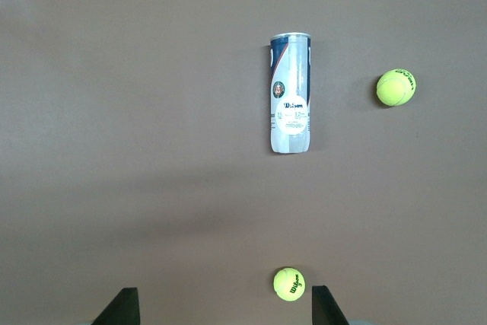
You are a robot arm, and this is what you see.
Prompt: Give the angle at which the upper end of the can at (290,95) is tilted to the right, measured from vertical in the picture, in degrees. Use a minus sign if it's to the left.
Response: 2

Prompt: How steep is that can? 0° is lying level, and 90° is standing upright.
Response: 3°.

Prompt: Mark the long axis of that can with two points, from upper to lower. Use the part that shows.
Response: (292,32) and (289,153)

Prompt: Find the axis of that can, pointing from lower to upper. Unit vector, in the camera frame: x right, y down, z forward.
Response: [0.01, -1.00, -0.09]

